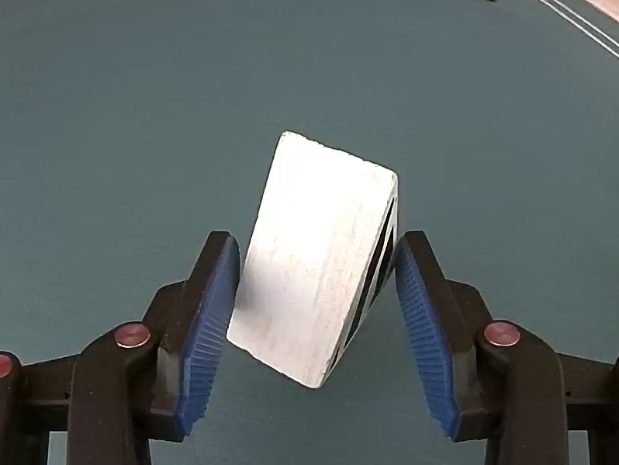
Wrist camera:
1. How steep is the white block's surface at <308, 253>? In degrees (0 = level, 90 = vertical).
48°.
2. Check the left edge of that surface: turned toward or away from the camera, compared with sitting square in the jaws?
Away from the camera.
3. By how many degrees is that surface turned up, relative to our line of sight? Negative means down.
-9
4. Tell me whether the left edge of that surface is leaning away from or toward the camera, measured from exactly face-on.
Away from the camera.
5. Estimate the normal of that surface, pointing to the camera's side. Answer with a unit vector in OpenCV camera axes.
(-0.48, 0.09, -0.87)
